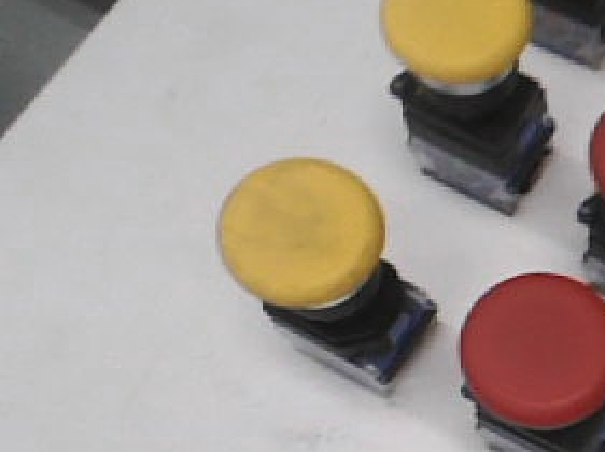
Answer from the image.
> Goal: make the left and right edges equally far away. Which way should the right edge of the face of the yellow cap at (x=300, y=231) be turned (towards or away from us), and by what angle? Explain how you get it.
Normal (right, down, forward): x=-0.23, y=-0.44, z=-0.87
Result: Turn it away from us by 15°
